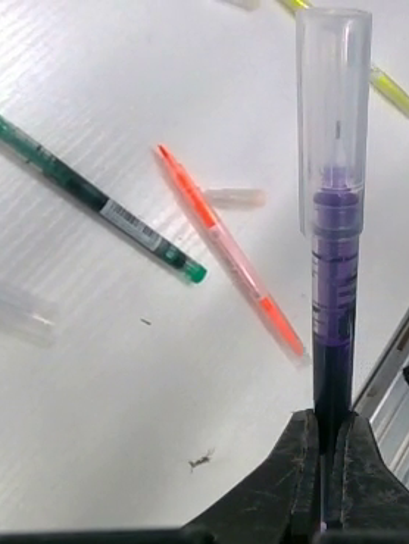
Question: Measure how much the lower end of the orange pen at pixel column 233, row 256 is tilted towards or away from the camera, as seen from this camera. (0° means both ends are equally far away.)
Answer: 18 degrees away.

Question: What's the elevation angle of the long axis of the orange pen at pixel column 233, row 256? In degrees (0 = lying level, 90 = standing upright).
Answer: 1 degree.

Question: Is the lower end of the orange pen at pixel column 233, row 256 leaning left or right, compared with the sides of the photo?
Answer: Right.

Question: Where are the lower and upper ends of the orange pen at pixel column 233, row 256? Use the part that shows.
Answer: column 300, row 356 and column 159, row 145

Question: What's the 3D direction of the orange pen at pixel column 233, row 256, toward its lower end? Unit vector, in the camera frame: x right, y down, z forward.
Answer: [0.54, 0.79, 0.29]

